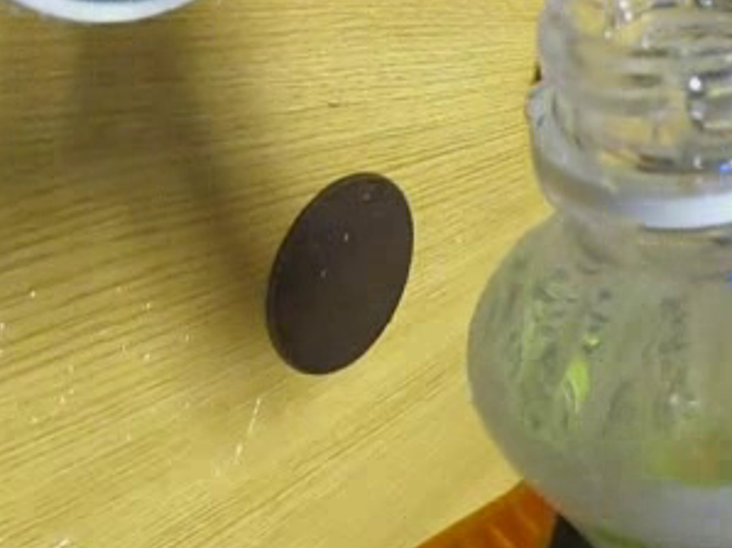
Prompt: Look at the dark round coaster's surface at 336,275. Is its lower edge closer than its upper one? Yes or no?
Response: no

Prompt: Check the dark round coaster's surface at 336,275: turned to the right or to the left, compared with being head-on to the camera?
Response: right

